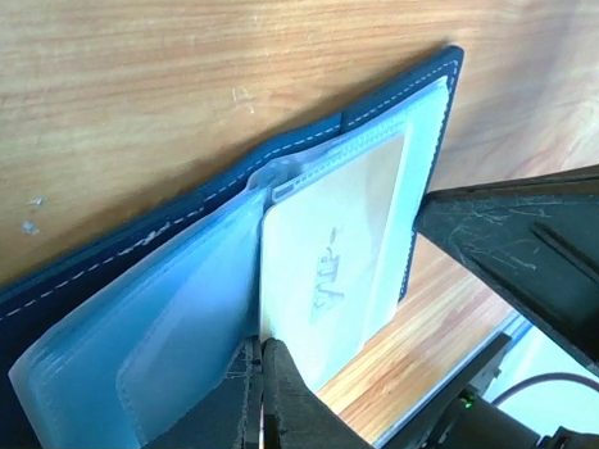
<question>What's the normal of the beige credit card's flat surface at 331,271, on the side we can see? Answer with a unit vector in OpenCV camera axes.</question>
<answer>x=0.76, y=0.38, z=-0.53</answer>
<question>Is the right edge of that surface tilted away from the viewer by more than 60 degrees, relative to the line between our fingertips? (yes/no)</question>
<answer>no</answer>
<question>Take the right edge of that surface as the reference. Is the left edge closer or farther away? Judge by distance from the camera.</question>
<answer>closer</answer>
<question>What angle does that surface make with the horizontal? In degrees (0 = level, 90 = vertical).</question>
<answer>3 degrees</answer>
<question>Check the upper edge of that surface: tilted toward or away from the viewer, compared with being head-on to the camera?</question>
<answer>toward</answer>
